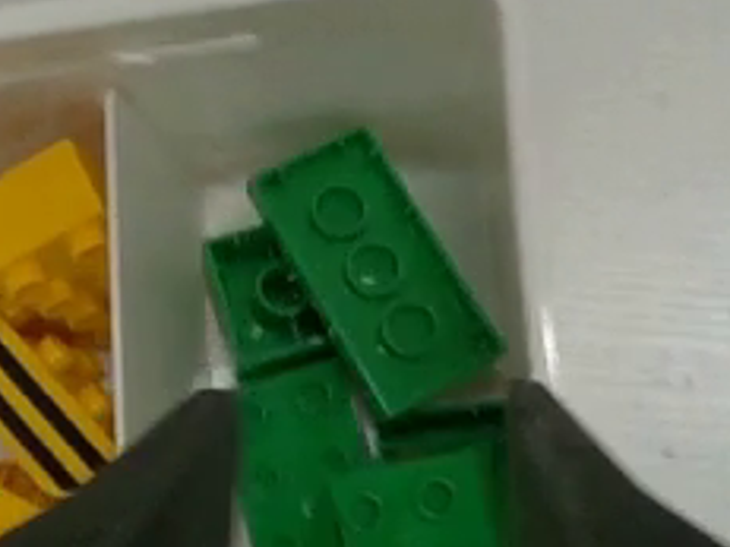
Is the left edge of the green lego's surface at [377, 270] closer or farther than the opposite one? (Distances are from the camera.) Closer
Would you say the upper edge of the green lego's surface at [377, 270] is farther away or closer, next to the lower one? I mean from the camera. Farther away
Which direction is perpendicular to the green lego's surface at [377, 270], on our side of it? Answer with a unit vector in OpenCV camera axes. (0.24, -0.28, -0.93)
